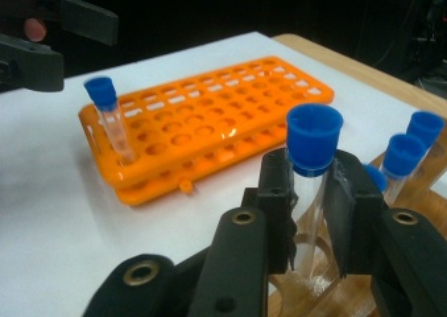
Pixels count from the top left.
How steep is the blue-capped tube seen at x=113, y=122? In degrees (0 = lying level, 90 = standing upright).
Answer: 82 degrees
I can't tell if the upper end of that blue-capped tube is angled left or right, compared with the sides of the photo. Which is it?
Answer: Left
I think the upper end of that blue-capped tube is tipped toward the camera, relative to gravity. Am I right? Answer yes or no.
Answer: Yes
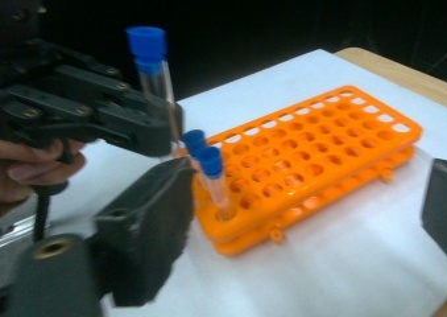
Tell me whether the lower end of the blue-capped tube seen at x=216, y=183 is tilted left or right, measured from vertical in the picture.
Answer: Right
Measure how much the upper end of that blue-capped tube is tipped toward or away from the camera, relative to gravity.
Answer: 5 degrees toward the camera
